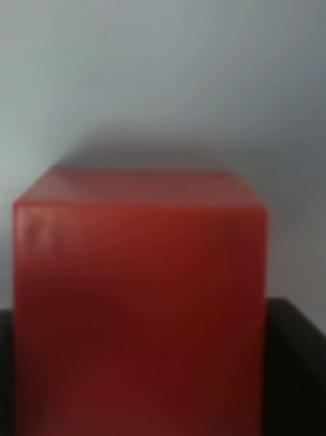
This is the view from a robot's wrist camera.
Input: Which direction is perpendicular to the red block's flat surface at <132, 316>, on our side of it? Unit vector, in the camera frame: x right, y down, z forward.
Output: [0.11, 0.24, -0.97]
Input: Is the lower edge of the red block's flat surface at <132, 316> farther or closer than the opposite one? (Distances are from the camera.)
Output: farther
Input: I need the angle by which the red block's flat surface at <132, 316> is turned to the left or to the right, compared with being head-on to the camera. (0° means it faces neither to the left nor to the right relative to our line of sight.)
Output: right by 4 deg
